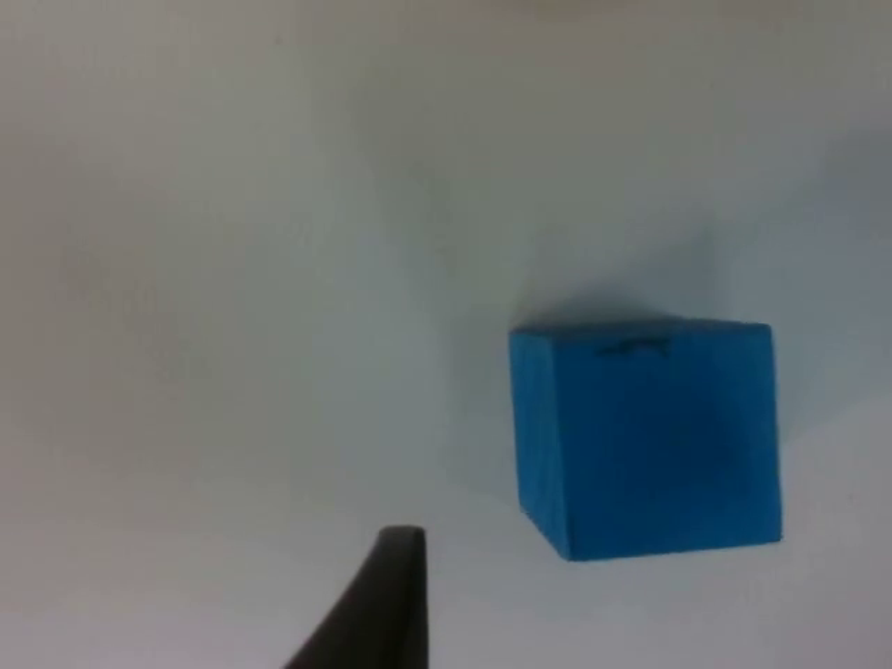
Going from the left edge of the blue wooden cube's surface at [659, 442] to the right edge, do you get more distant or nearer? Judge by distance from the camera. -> more distant
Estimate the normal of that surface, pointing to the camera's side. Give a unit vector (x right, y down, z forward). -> [0.07, 0.02, -1.00]
